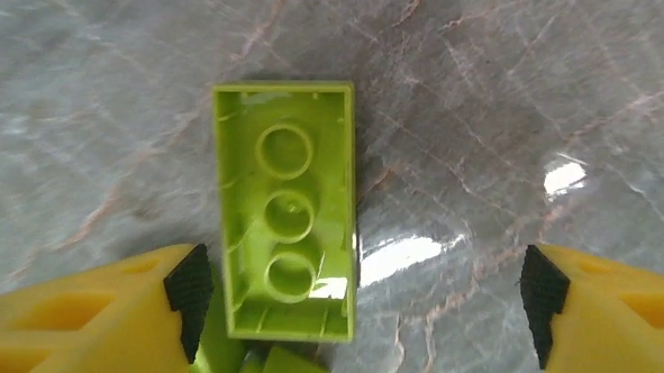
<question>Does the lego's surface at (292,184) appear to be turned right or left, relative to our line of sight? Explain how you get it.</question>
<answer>Normal (right, down, forward): (-0.19, 0.39, -0.90)
Result: left</answer>
